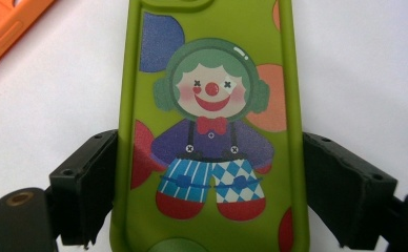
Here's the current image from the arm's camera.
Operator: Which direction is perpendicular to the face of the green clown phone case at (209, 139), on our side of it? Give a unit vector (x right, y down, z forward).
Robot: (0.07, -0.23, -0.97)
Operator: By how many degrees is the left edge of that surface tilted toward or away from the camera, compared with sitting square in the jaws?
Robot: Away by 1 degree
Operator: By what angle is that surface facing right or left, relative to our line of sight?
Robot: Right by 6 degrees
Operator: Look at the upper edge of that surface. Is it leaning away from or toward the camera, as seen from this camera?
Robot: Away
